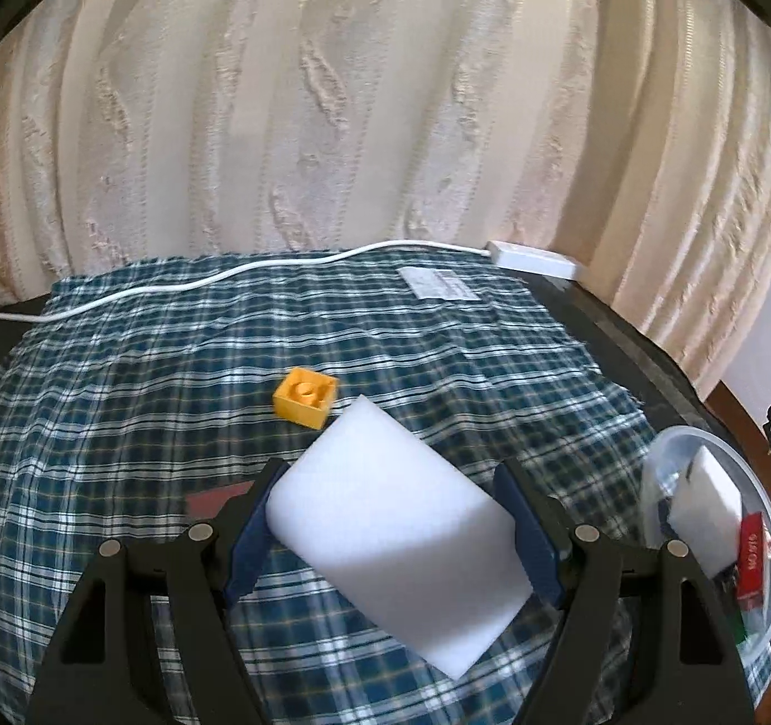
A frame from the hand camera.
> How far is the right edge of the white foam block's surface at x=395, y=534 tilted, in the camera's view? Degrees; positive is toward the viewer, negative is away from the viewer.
-6
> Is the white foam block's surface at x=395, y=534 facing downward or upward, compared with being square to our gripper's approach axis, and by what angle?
Up by 45°.
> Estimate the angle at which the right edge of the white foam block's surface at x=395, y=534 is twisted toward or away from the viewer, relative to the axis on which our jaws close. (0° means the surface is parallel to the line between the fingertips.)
Away by 4°.
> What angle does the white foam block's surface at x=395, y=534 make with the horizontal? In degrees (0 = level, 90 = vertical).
18°.
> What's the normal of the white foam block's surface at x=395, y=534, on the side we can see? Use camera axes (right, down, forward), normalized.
[0.08, -0.53, -0.85]
